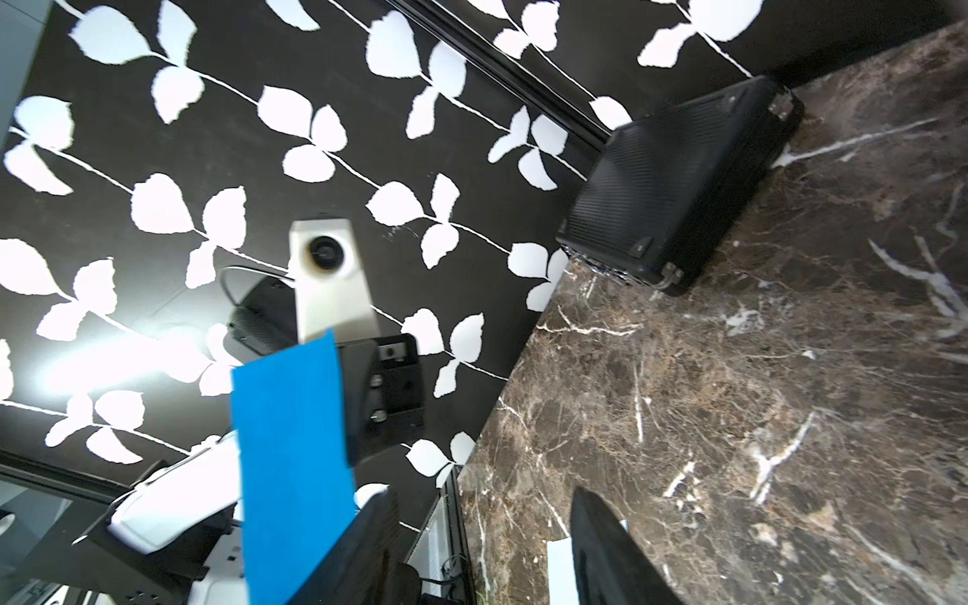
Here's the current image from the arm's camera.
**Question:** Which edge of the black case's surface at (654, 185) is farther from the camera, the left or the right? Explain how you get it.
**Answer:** Normal (right, down, forward): (-0.87, -0.43, -0.25)
Result: left

